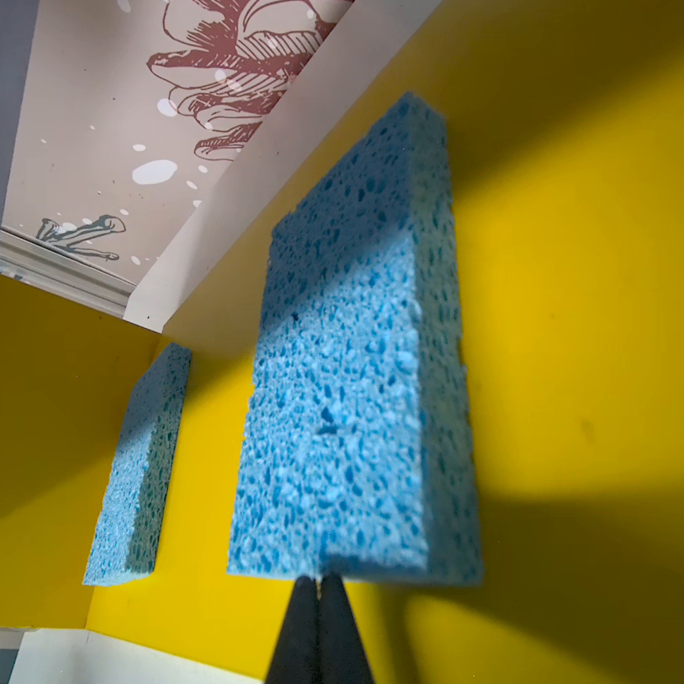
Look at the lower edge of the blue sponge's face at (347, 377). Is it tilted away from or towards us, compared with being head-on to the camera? Towards.
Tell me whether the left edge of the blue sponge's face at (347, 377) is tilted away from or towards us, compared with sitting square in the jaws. Away.
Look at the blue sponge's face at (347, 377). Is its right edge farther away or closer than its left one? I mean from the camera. Closer.
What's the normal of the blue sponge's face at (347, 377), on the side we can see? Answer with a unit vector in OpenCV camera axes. [-0.76, -0.33, -0.55]
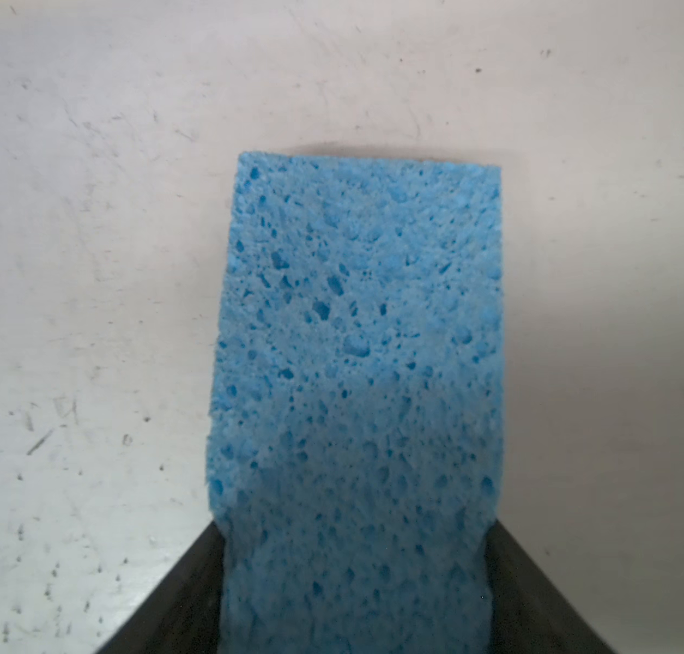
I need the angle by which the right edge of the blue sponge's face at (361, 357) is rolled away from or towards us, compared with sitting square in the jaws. Towards by 1°.
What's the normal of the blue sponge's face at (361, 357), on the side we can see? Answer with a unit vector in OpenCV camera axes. [-0.04, -0.22, -0.98]
